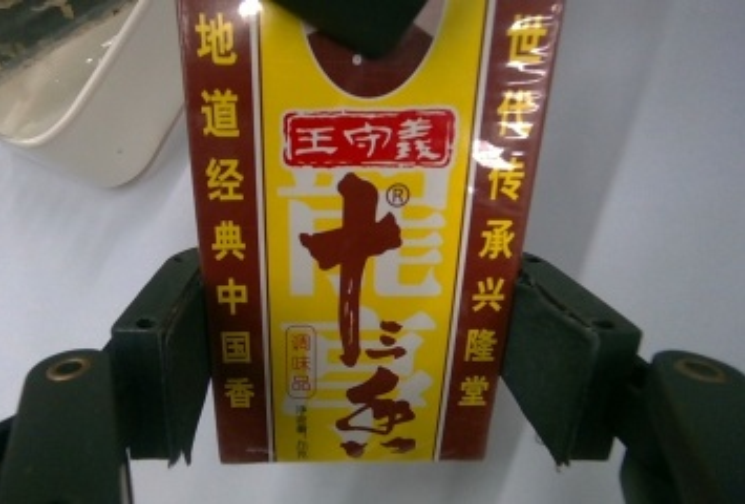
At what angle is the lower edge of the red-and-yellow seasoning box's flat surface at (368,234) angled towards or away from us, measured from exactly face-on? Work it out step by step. Normal (right, down, forward): (0.15, 0.30, -0.94)
Result: 15° away.
